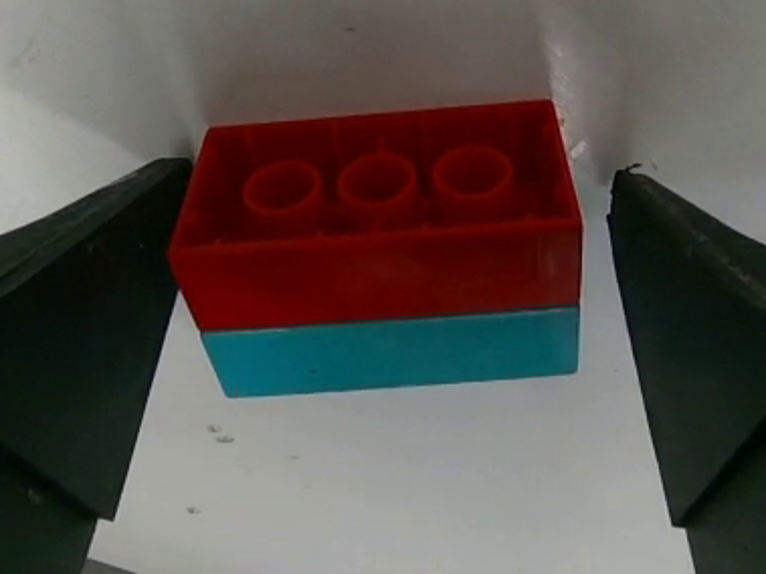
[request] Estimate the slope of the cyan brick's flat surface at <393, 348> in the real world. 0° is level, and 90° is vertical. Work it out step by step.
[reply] Normal (right, down, forward): [-0.02, 0.76, -0.65]
Up: [-0.02, 0.75, -0.66]
Result: 1°
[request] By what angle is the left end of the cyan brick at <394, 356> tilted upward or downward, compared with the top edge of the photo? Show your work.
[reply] Ends: left <200, 370>; right <583, 342>
Result: Down by 4°
